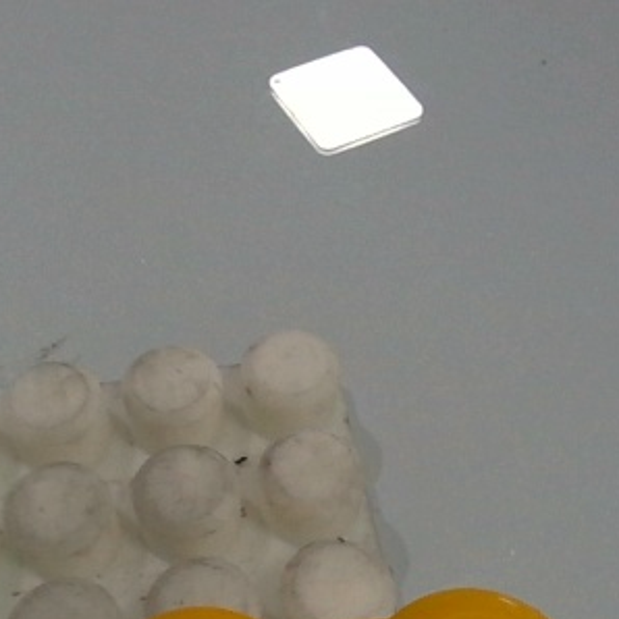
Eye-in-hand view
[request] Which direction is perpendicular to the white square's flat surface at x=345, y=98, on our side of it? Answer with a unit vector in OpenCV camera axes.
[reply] [0.03, -0.69, -0.73]
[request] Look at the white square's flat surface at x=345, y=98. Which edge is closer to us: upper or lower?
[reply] lower
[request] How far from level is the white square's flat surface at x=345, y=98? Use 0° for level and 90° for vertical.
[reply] 1°
